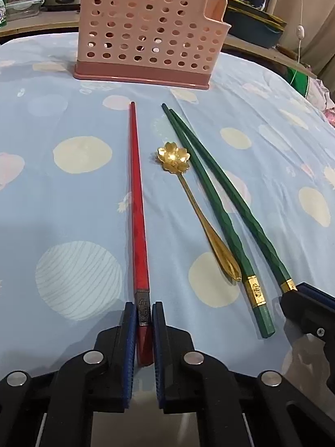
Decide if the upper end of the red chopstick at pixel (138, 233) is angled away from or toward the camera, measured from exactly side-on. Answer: Away from the camera
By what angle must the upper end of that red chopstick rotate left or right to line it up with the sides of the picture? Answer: Turn it right by 3 degrees
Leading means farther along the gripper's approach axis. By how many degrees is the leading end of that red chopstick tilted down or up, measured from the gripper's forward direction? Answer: Up by 44 degrees
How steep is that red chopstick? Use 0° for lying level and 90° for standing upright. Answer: 1 degree
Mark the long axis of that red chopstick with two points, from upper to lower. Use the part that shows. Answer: (132, 101) and (146, 365)
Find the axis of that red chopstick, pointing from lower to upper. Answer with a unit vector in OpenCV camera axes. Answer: (-0.11, -0.82, 0.56)
